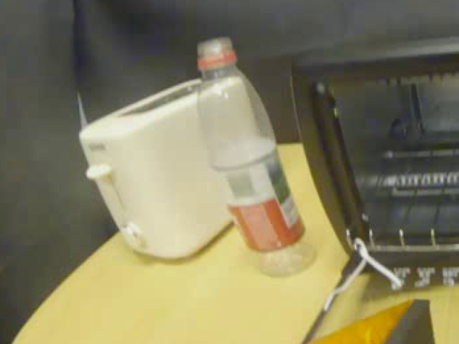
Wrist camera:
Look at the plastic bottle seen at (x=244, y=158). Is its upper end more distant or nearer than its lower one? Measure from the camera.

nearer

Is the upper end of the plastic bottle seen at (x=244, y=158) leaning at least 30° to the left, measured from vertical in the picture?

no

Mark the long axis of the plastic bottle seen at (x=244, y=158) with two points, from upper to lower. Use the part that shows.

(x=215, y=39) and (x=292, y=272)

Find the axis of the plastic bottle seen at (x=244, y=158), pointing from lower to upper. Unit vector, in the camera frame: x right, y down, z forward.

[-0.30, -0.91, -0.29]

